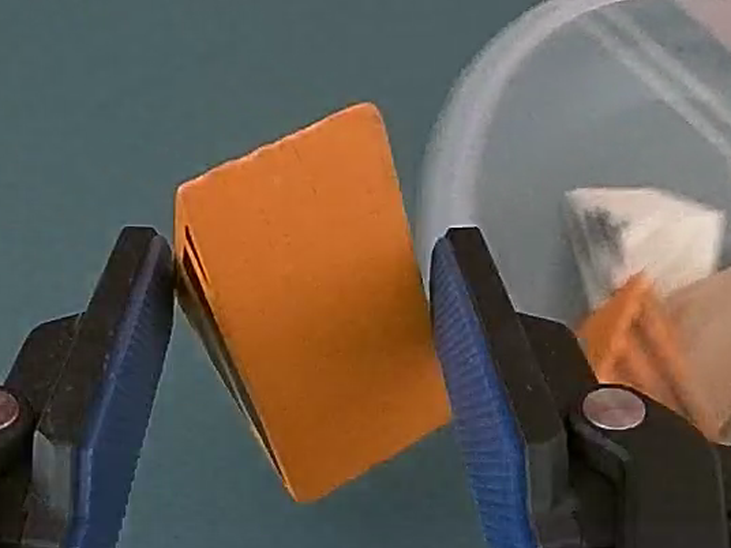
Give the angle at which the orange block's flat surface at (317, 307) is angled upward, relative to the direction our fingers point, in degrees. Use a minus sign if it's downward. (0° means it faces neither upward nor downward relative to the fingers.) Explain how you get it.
Normal (right, down, forward): [0.43, 0.38, -0.82]
Fingers: [-0.07, -0.53, 0.85]
Result: 8
